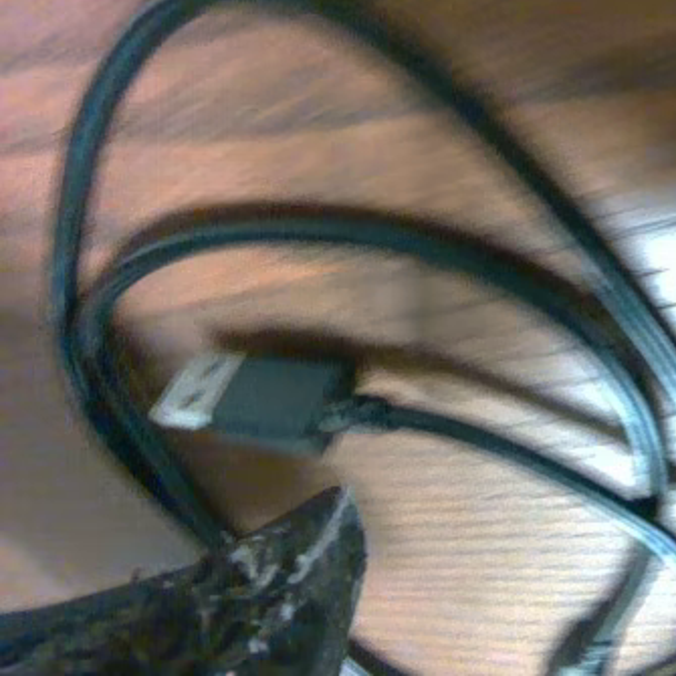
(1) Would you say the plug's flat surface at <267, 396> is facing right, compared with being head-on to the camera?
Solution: No.
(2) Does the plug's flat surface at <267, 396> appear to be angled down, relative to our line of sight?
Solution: No.
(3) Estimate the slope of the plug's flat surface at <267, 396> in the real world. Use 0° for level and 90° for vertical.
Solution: 51 deg.
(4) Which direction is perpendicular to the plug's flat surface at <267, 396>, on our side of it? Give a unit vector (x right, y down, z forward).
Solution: x=-0.60, y=-0.35, z=-0.72
